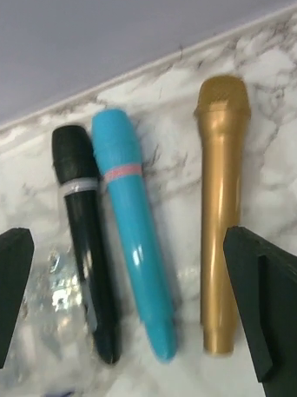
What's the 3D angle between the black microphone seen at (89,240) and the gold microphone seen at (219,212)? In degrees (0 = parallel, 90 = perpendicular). 15 degrees
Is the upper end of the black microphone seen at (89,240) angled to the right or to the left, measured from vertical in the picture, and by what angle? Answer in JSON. {"direction": "left", "degrees": 9}
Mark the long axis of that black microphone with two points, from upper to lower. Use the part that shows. (70,124) and (110,364)
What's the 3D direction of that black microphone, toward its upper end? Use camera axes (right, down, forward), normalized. [-0.19, -0.97, 0.15]
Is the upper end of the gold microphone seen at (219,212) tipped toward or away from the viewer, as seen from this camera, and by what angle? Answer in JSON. {"direction": "away", "degrees": 1}
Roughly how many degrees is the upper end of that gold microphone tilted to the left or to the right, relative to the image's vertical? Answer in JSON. {"direction": "right", "degrees": 2}
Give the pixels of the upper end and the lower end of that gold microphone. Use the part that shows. (223,75) and (213,354)
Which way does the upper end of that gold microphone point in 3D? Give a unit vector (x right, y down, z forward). [0.05, -1.00, 0.04]
